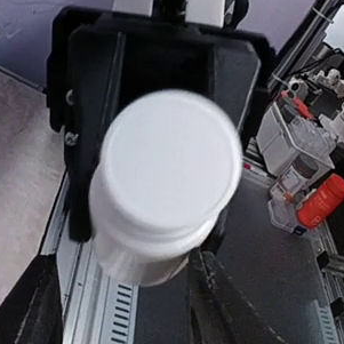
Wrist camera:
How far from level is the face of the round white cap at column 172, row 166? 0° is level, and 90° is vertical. 46 degrees
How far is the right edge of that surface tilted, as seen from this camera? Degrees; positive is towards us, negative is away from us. -8
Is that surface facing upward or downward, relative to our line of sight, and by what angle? Up by 9 degrees
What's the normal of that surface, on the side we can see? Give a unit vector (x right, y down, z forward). x=0.13, y=-0.14, z=-0.98
